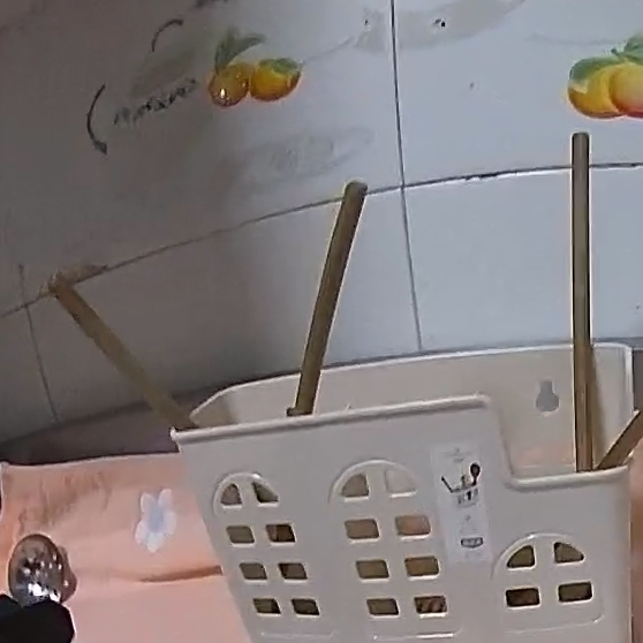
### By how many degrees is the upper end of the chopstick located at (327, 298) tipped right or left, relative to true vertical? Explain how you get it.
Ends: upper (359, 181); lower (302, 417)
Axis, lower to upper (right, down, forward): x=0.16, y=-0.88, z=-0.44
Up: x=-0.20, y=-0.97, z=-0.16
Result: right by 21 deg

